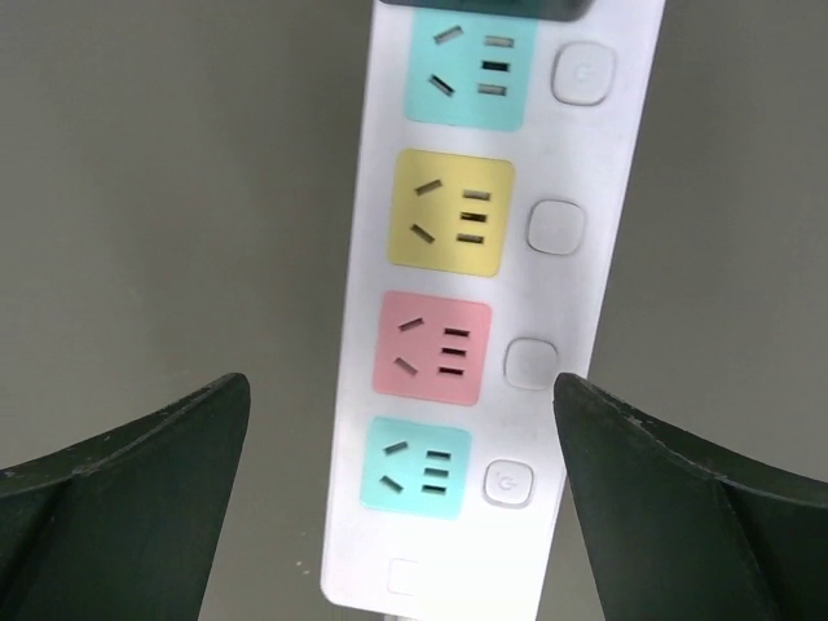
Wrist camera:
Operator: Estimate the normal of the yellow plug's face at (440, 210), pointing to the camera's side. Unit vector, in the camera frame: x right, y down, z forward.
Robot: (-0.09, 0.20, -0.98)
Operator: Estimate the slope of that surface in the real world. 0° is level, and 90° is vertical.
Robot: 1°
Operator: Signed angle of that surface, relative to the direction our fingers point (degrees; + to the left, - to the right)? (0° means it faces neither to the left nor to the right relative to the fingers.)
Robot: 7
